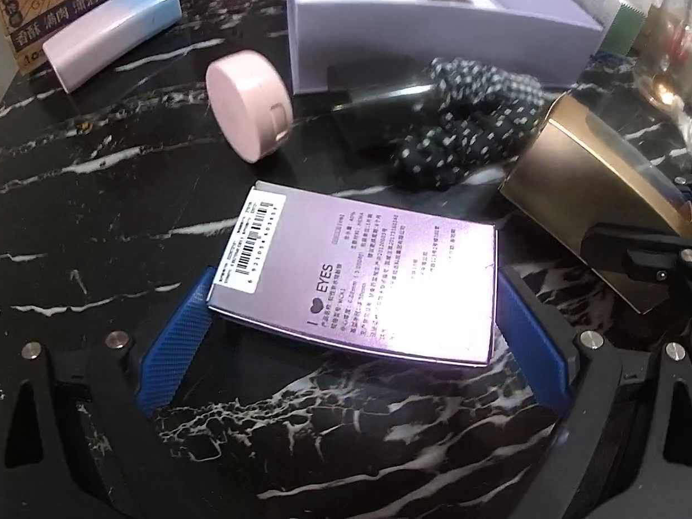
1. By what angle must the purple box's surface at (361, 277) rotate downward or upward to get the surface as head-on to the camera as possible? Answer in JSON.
{"turn": "down", "degrees": 19}
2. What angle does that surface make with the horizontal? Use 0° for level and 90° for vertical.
3°.
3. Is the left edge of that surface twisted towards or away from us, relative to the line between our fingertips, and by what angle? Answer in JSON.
{"direction": "none", "degrees": 0}
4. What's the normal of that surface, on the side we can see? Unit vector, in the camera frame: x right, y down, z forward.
[0.01, -0.37, -0.93]
